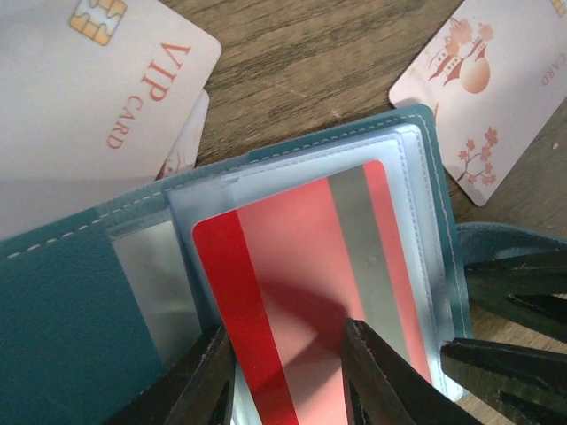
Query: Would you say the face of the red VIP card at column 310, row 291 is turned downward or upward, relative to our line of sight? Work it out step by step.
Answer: Normal (right, down, forward): [0.32, 0.10, -0.94]
Result: Down.
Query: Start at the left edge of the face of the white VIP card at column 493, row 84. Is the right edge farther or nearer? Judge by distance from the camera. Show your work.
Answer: Normal (right, down, forward): [0.29, 0.12, -0.95]
Result: Farther.
